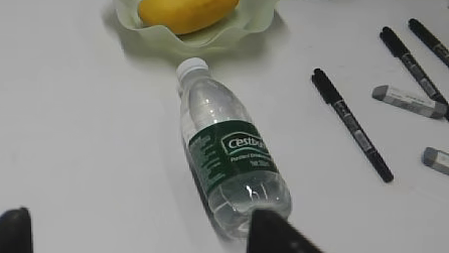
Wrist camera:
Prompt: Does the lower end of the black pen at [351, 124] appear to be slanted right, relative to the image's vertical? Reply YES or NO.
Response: YES

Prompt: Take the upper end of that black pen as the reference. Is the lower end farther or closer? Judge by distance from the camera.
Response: Closer.

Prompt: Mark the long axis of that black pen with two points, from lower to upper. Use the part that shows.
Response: [391, 181] and [314, 70]

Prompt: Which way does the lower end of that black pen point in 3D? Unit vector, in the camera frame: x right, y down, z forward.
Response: x=0.33, y=0.74, z=-0.59

